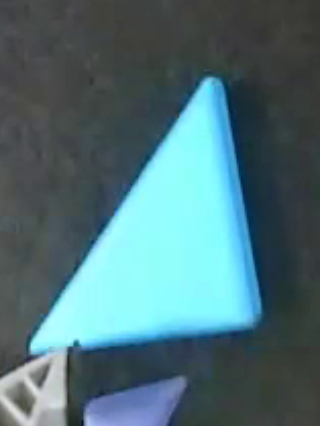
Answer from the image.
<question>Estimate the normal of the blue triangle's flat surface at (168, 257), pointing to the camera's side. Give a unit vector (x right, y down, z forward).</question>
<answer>[-0.24, 0.10, -0.97]</answer>
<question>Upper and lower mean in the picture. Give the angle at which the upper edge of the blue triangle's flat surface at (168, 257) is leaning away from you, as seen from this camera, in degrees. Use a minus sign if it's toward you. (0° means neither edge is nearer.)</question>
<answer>-9</answer>
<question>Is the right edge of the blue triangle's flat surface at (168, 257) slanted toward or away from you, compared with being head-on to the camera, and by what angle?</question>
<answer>Toward by 14 degrees.</answer>
